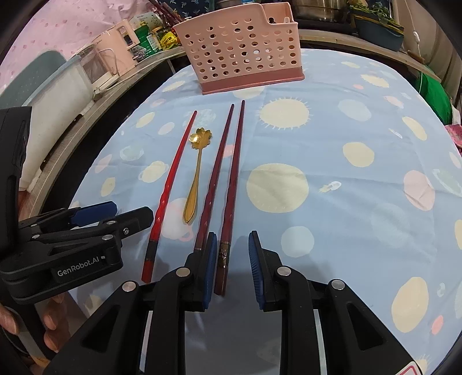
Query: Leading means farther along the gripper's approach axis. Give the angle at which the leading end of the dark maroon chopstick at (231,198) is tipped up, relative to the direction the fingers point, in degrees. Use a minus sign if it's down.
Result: 44
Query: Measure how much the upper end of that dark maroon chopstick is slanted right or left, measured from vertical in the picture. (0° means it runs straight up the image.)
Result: Right by 7 degrees
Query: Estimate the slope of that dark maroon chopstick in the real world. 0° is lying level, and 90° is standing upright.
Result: 1 degree
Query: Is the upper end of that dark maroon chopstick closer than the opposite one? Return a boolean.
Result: False
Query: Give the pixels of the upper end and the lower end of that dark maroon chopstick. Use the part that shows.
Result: (243,100) and (219,295)
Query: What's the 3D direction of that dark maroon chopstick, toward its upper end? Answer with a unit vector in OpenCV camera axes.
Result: x=0.11, y=-0.83, z=0.54
